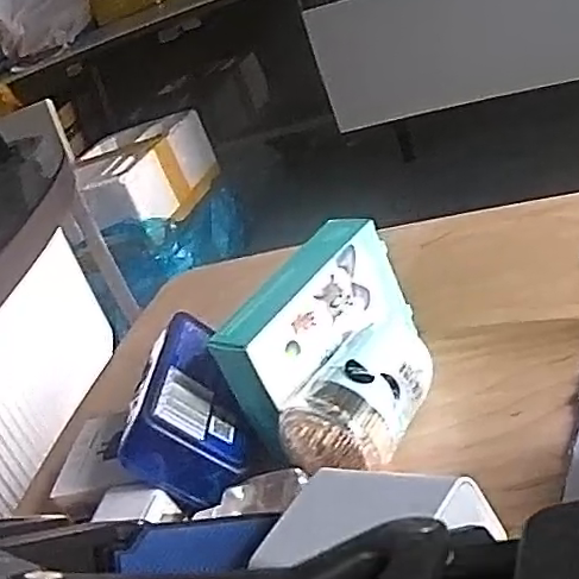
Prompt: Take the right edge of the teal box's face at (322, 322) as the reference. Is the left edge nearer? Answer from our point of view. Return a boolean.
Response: true

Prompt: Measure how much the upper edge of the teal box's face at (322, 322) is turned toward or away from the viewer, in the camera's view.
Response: 3 degrees toward the viewer

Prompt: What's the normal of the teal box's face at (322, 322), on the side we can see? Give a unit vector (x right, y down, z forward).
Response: (0.66, 0.03, -0.75)

